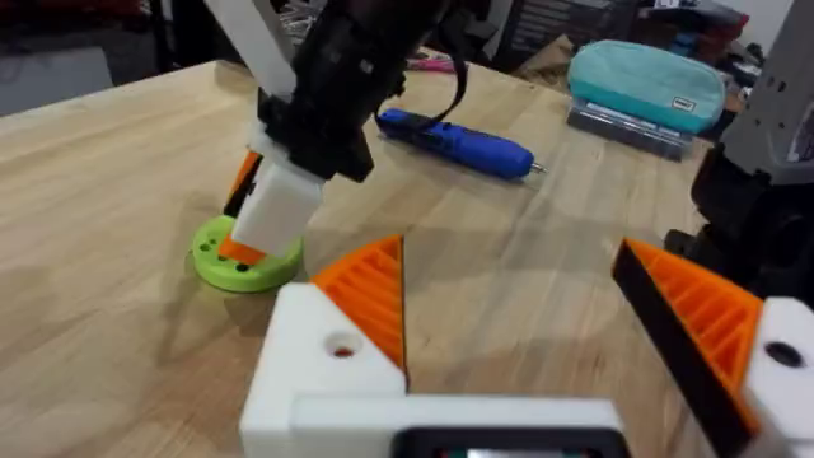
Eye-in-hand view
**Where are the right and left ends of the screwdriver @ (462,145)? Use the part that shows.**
(547,172) and (379,119)

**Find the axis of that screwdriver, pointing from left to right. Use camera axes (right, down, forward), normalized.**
[0.91, 0.34, -0.23]

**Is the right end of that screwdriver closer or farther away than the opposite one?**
Closer

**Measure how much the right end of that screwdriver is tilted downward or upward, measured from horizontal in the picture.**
18° downward

